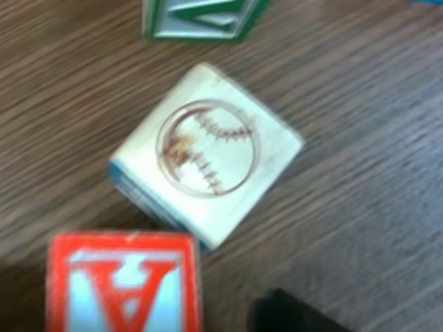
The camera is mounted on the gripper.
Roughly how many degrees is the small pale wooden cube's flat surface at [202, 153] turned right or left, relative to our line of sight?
15 degrees right
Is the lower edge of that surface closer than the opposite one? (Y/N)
Y
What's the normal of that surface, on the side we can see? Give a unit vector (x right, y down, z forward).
[0.30, -0.12, -0.95]
